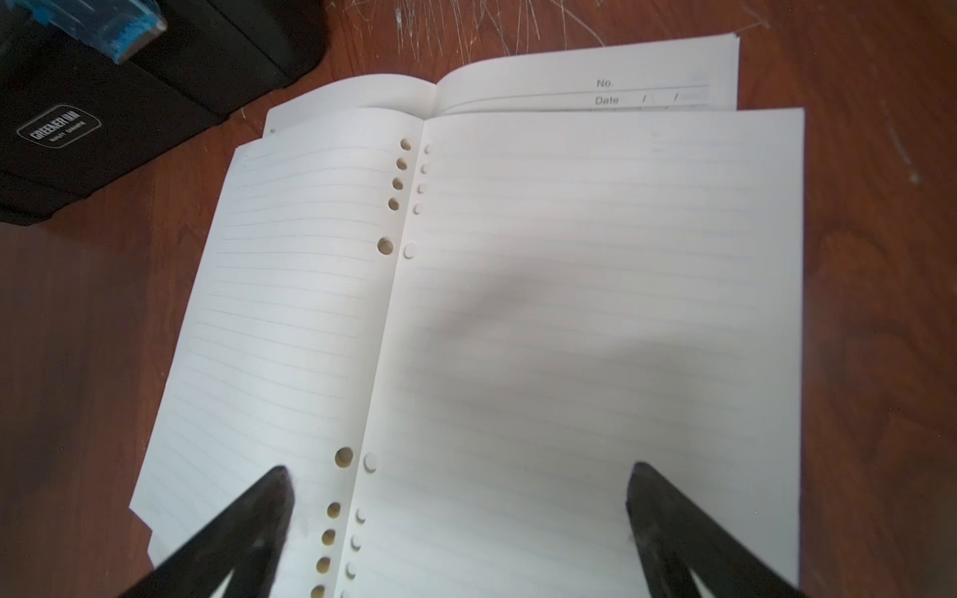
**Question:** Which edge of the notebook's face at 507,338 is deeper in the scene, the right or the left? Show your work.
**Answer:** Normal (right, down, forward): [-0.25, -0.17, -0.95]
Result: The left edge

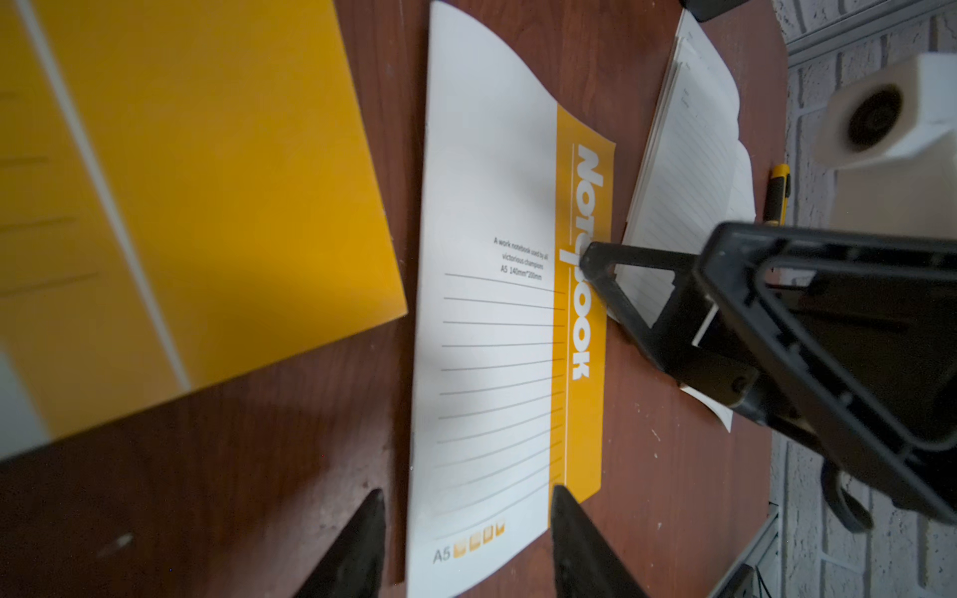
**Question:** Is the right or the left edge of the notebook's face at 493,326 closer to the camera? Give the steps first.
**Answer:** Normal (right, down, forward): [0.65, 0.00, -0.76]
Result: The left edge

